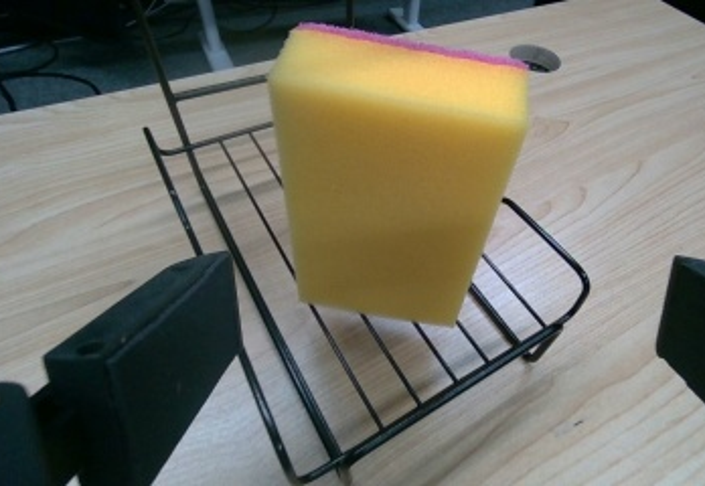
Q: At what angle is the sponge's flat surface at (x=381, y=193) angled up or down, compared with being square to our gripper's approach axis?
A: down by 31°
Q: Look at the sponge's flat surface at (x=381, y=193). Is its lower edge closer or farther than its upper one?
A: farther
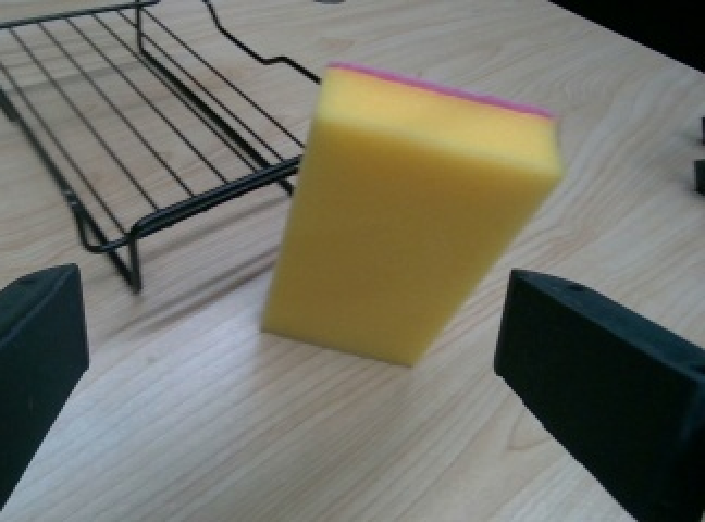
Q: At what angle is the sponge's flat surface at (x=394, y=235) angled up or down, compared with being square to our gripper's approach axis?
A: down by 31°
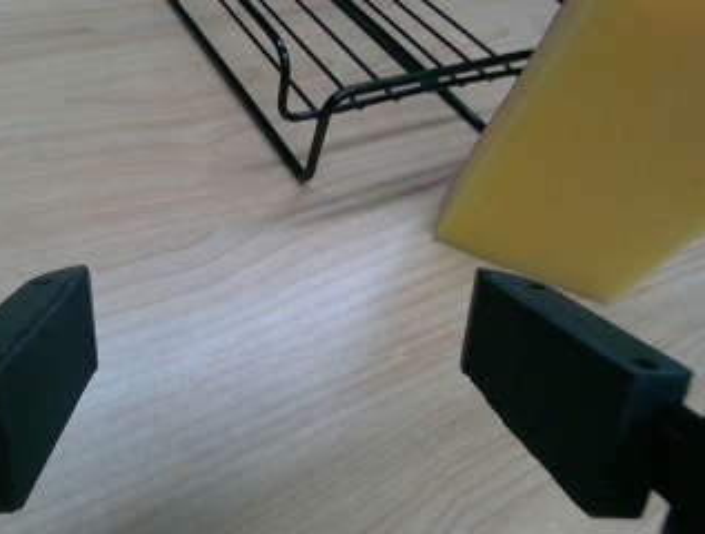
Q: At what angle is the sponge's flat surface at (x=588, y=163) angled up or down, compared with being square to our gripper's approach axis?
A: down by 33°
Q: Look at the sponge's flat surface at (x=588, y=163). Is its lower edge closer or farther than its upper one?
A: farther
